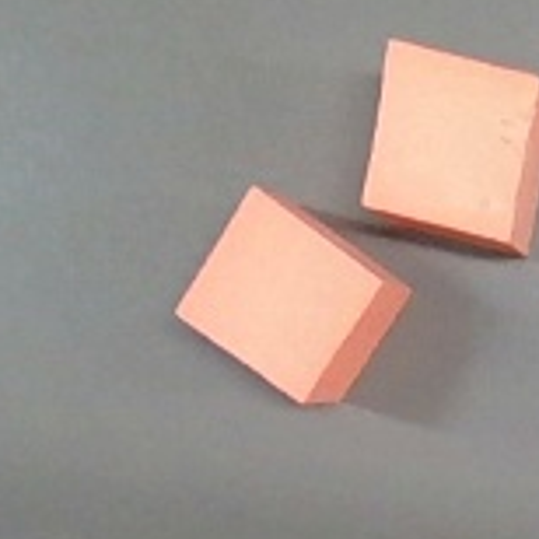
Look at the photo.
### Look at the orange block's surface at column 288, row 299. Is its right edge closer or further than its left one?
Closer

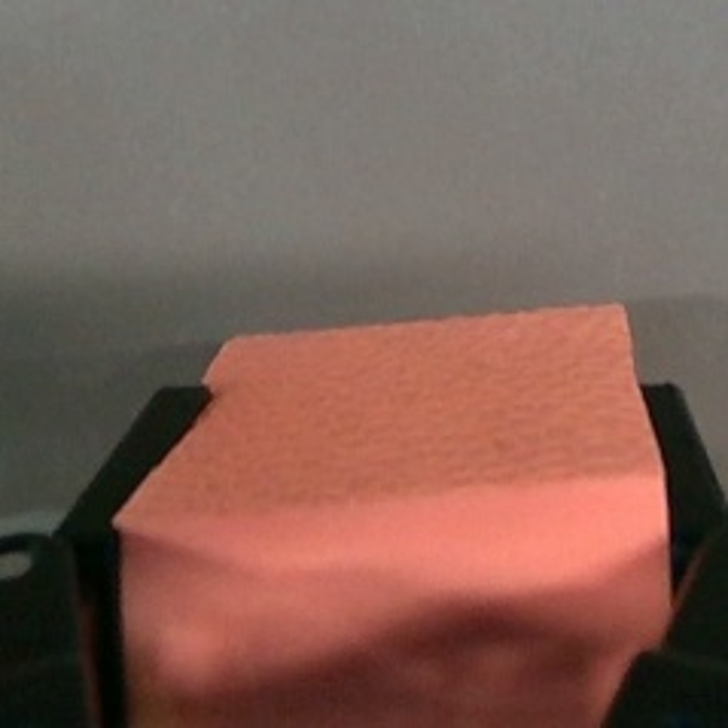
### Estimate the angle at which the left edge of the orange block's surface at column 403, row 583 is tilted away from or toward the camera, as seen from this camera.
4 degrees away from the camera

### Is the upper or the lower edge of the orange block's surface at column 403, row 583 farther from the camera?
The lower edge

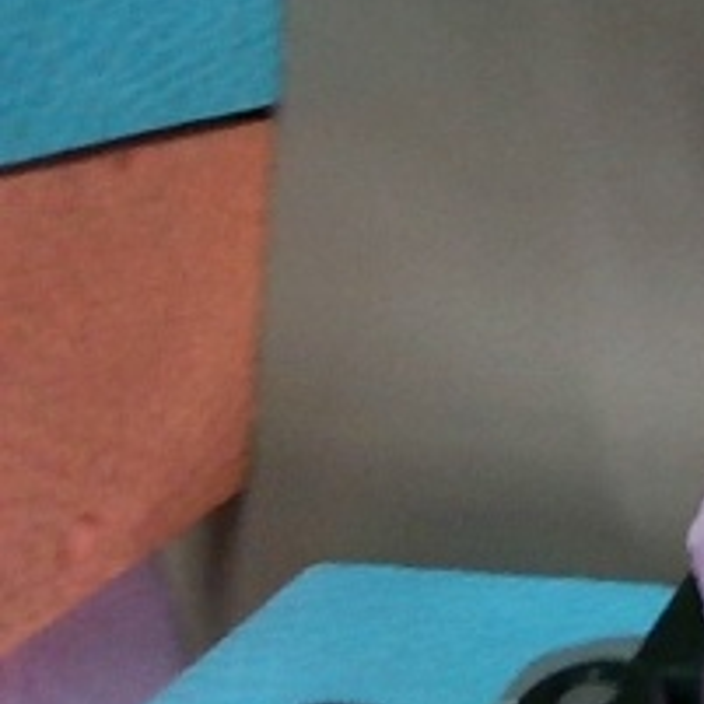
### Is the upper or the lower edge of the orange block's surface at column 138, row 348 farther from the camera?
The lower edge

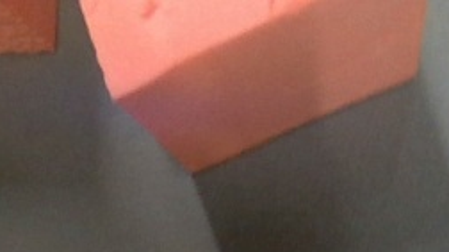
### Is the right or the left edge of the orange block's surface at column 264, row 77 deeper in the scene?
The right edge

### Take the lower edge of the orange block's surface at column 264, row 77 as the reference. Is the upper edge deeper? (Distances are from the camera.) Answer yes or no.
No

